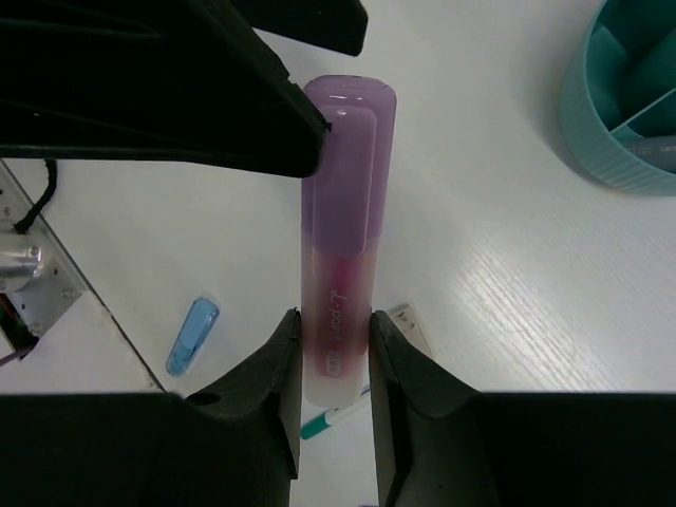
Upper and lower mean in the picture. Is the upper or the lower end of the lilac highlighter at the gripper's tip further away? Lower.
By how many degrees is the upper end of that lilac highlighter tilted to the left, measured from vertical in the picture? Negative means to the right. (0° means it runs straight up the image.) -7
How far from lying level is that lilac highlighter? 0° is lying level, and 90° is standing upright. 32°.
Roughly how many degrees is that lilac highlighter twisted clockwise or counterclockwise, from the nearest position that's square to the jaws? CW by 6°.
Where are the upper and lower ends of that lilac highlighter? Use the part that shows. [361, 76] and [322, 410]
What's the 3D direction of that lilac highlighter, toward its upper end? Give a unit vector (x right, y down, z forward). (0.09, -0.83, -0.55)
